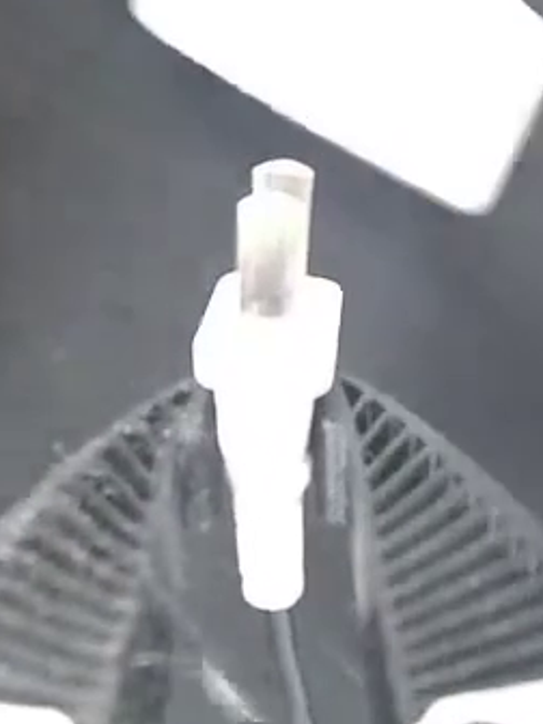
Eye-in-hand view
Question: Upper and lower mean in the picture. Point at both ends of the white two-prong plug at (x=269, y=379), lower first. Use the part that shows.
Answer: (x=264, y=610) and (x=273, y=160)

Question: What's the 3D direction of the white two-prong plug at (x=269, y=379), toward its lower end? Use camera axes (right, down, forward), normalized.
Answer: [-0.02, 1.00, -0.08]

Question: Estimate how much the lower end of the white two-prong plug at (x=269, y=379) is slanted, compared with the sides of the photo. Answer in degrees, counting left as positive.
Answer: 1

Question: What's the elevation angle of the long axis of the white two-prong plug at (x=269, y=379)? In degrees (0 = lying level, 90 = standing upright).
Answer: 15 degrees

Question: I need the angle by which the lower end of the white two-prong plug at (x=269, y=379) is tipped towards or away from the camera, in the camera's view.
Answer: towards by 4 degrees

